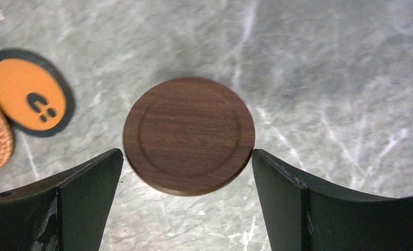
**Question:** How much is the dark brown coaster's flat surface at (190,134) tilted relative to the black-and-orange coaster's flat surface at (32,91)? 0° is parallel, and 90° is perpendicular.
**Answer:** 30°.

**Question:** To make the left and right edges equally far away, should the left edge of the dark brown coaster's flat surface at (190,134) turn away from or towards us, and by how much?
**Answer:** Turn it away from us by 1°.

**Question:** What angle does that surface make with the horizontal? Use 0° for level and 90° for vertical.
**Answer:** 31°.

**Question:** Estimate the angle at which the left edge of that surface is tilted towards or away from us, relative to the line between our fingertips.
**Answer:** Towards by 2°.

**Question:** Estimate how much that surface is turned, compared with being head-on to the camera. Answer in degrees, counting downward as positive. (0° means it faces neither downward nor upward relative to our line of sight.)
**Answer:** -5

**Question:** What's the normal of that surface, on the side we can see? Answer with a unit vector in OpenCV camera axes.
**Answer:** [0.08, -0.13, -0.99]

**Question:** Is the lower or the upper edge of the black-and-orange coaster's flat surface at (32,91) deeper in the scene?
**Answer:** Lower.

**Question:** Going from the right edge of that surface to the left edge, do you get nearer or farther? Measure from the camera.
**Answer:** Farther.

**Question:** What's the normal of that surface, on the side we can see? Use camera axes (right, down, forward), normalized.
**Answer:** [-0.10, 0.36, -0.93]

